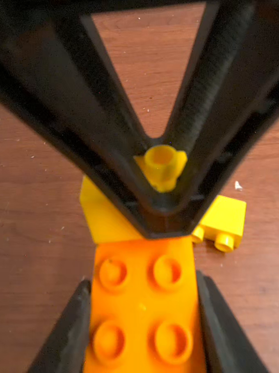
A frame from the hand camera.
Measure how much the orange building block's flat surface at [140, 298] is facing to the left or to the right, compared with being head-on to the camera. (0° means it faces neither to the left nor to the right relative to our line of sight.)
6° left
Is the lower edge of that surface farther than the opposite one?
No
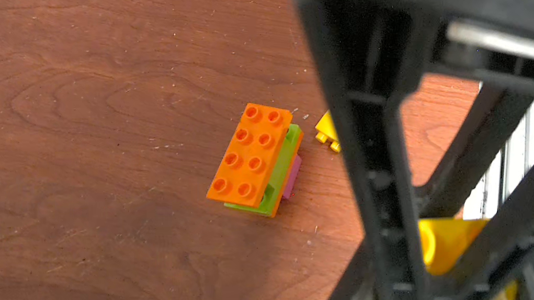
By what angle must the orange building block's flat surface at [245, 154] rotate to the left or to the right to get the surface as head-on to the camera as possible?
Turn it 16° right
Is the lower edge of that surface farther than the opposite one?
No
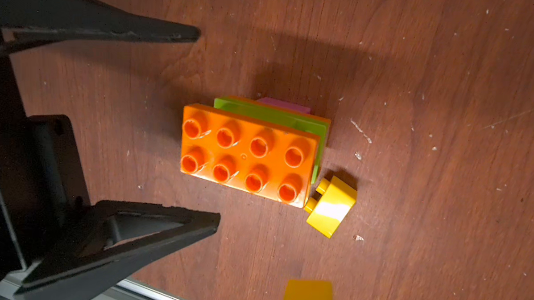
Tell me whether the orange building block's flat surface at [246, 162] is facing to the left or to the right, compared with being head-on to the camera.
Left
